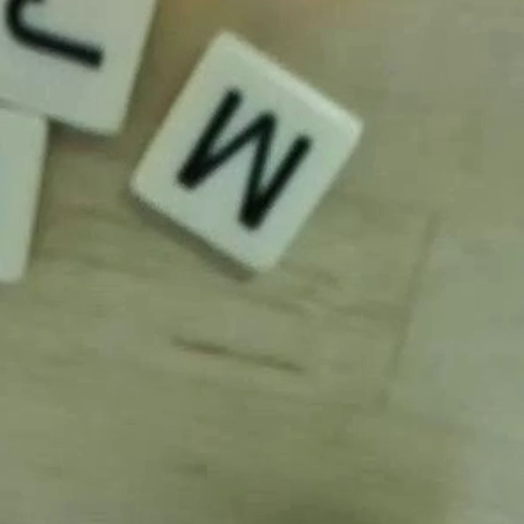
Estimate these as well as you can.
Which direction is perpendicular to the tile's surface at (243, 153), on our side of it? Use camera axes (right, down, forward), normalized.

[-0.01, 0.18, -0.98]

